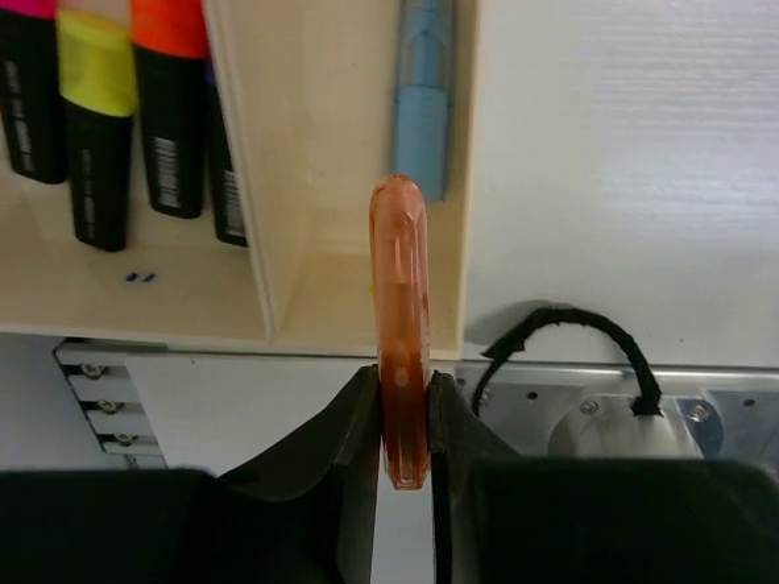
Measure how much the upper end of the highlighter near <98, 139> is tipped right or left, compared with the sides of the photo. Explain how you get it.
Ends: upper <93, 13>; lower <101, 250>
Result: Left by 2 degrees.
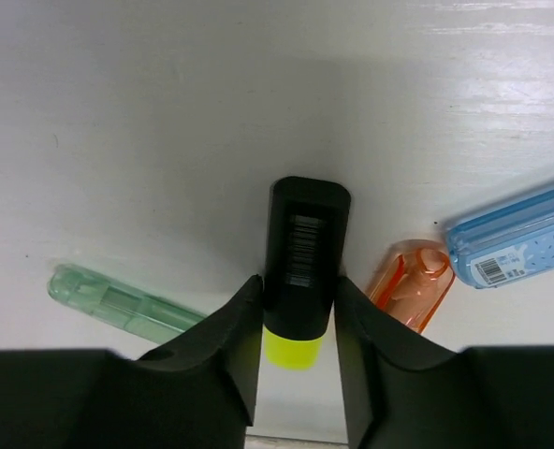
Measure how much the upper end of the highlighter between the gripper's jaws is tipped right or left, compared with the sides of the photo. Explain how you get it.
Ends: upper <314, 179>; lower <289, 368>
Result: Right by 8 degrees.
